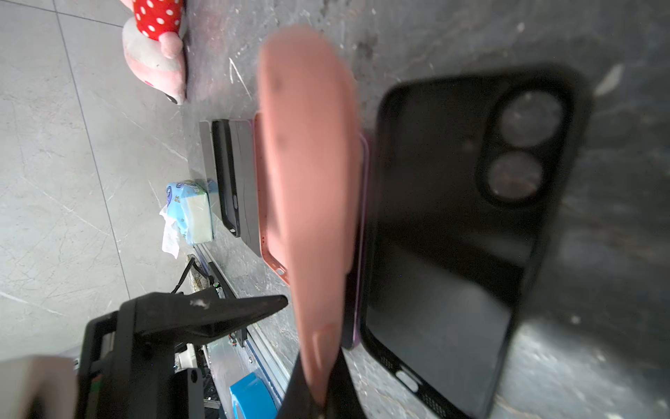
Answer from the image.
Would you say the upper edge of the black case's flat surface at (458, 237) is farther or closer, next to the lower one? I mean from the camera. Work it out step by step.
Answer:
Normal (right, down, forward): [-0.75, 0.18, -0.64]
Result: closer
